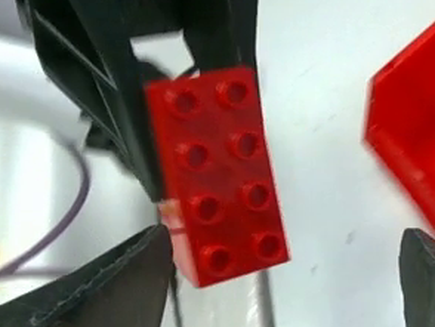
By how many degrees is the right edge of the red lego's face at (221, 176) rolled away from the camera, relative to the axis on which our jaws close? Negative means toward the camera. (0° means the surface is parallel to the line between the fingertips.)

19

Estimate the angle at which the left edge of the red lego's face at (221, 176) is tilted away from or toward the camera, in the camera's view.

toward by 10 degrees

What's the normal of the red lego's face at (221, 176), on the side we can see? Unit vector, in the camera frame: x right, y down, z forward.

[0.18, -0.02, -0.98]

